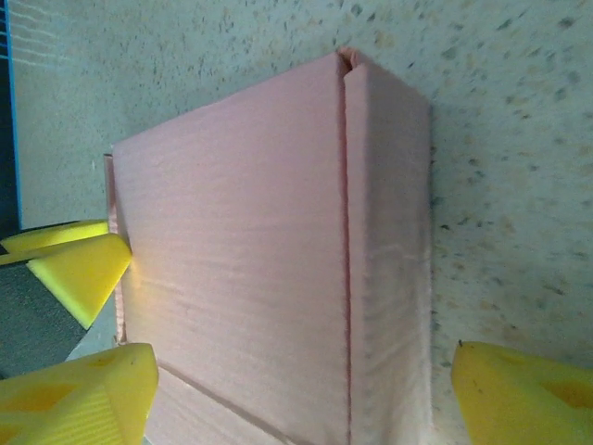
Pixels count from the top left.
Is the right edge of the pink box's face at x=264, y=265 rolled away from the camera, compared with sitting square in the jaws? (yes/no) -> No
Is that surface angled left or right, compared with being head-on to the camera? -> Left
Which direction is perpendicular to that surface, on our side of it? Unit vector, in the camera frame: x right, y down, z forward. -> [-0.70, 0.04, -0.71]
